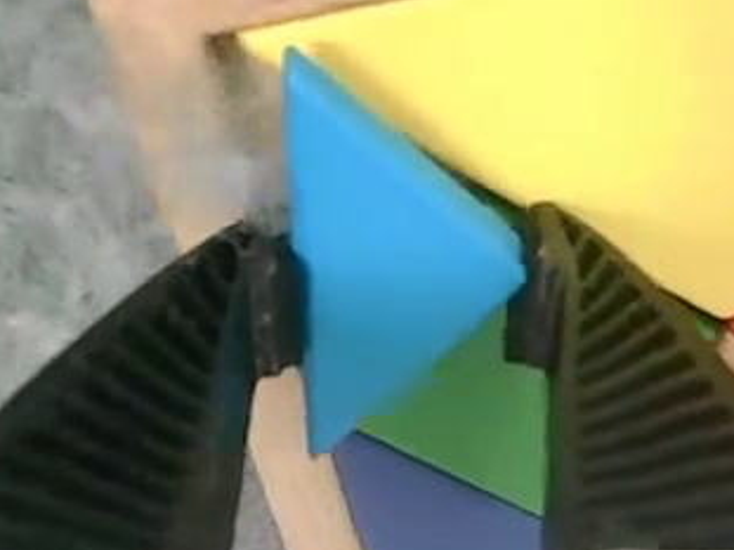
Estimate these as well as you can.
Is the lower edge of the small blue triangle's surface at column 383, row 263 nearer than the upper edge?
no
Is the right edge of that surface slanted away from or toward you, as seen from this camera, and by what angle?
toward by 11°
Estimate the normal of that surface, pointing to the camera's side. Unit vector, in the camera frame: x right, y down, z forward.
[-0.18, 0.52, -0.84]
